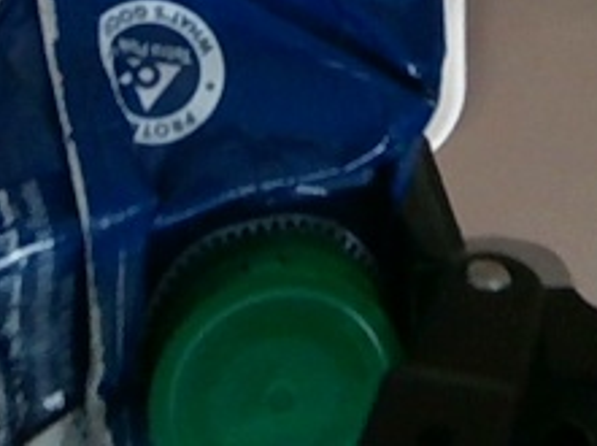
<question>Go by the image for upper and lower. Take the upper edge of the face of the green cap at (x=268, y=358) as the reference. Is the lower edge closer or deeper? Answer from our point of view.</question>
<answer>deeper</answer>
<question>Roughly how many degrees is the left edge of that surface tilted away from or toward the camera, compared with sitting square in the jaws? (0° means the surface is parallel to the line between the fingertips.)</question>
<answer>5 degrees toward</answer>
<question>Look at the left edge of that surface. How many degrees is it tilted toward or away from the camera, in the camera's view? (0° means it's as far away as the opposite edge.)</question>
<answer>5 degrees toward</answer>
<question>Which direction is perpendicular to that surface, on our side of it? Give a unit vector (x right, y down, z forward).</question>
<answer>(0.10, 0.43, -0.90)</answer>
